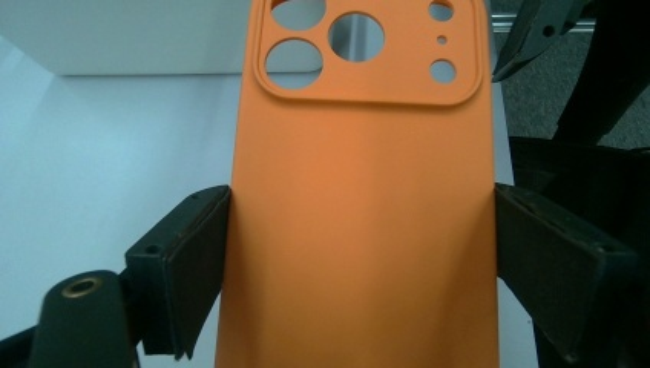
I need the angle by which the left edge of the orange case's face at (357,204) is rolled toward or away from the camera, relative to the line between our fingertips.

away from the camera by 1°

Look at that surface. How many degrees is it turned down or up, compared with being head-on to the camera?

up by 6°

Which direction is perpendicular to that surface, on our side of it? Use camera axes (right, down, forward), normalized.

(-0.02, -0.16, -0.99)

